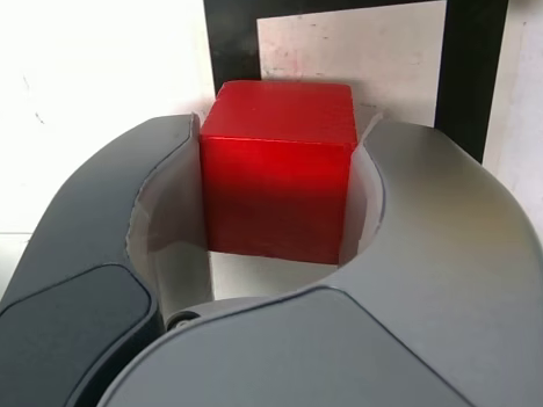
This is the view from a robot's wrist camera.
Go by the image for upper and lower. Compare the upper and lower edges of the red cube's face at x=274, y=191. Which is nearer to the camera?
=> Upper.
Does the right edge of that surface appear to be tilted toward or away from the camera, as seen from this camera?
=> Toward.
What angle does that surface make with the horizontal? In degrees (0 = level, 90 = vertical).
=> 6 deg.
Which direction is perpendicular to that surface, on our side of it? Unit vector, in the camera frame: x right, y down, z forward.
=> [-0.13, 0.50, -0.86]
